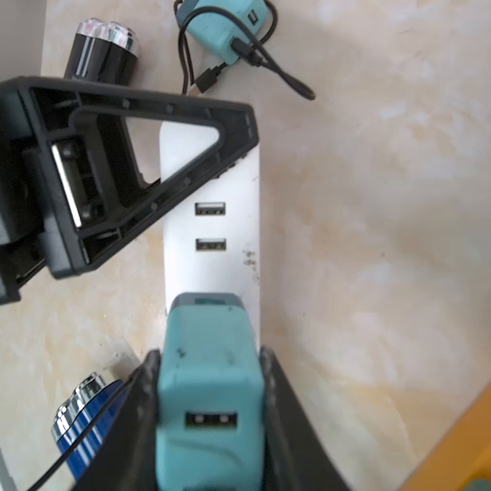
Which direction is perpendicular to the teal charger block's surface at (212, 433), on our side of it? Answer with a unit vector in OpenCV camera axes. [0.12, 0.18, -0.98]
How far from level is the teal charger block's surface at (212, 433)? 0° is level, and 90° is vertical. 29 degrees
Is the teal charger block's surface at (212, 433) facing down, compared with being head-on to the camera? yes
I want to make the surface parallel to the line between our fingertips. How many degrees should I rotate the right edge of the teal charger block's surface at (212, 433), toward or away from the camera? 0 degrees
